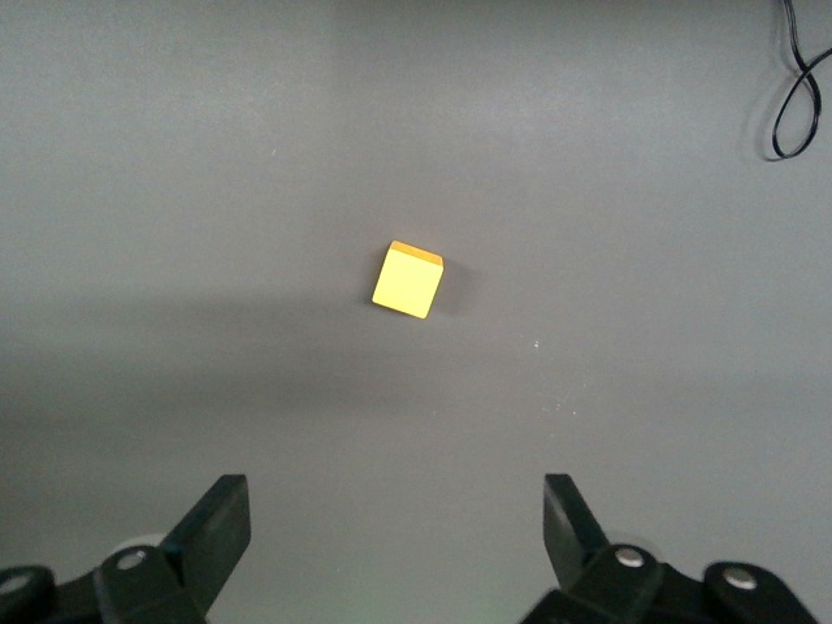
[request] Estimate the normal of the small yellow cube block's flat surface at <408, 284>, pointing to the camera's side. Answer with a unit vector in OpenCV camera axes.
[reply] [-0.01, 0.27, -0.96]
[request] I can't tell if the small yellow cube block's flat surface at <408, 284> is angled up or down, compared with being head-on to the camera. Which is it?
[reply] down
